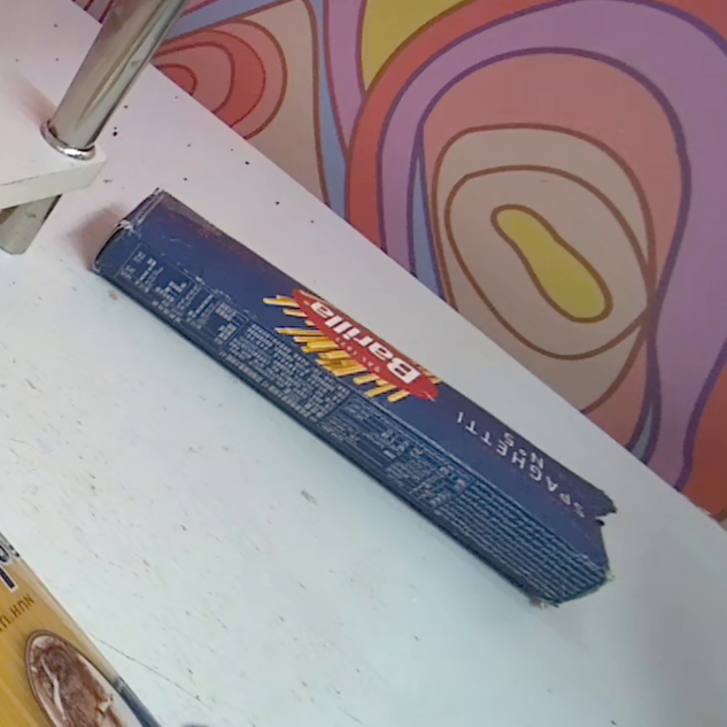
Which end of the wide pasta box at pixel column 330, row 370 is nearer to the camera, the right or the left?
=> left
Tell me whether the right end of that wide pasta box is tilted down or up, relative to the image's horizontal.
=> down
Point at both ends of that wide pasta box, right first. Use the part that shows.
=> column 609, row 576 and column 123, row 218
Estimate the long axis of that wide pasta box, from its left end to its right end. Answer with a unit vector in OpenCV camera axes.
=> (0.74, 0.63, 0.25)
